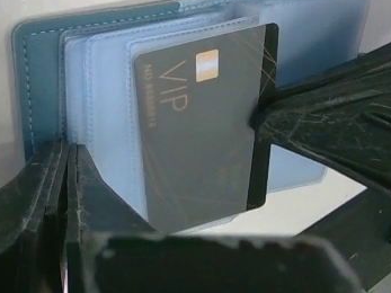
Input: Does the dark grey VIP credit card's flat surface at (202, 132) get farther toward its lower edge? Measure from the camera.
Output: Yes
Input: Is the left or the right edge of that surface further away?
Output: Right
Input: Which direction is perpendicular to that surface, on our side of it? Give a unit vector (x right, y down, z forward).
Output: (0.51, 0.46, -0.72)
